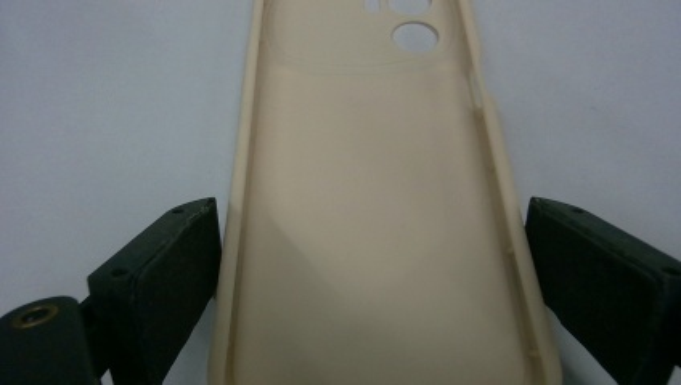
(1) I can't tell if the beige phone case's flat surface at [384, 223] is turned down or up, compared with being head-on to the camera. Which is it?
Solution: Up.
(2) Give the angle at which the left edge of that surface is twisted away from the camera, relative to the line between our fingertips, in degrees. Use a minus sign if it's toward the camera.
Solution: 2
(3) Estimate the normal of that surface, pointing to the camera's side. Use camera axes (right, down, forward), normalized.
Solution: [-0.03, -0.35, -0.93]
